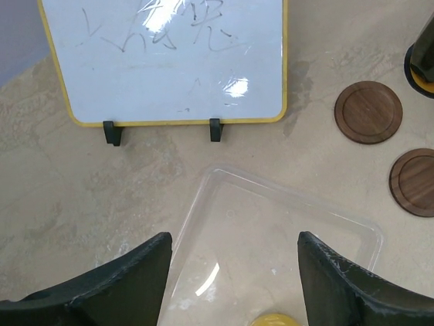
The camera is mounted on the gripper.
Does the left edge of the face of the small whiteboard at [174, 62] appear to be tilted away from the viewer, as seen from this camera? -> Yes
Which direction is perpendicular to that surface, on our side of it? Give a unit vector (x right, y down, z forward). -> x=-0.17, y=0.33, z=-0.93
